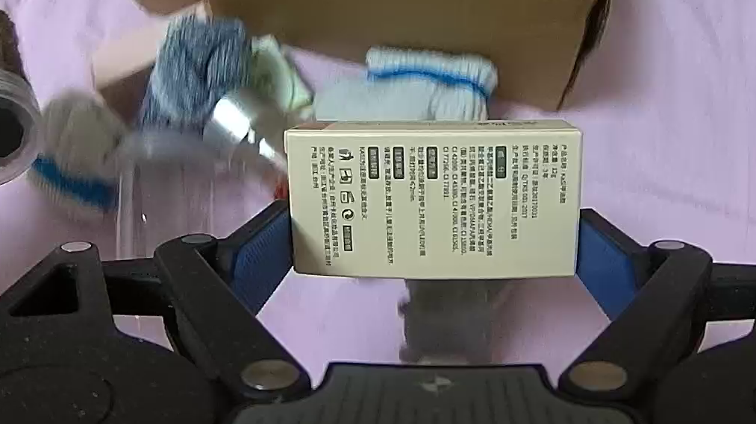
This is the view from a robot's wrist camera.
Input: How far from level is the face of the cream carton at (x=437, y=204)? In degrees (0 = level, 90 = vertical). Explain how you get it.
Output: Normal (right, down, forward): x=-0.12, y=0.24, z=-0.96
Up: x=-0.07, y=-0.37, z=-0.93
Result: 35°.
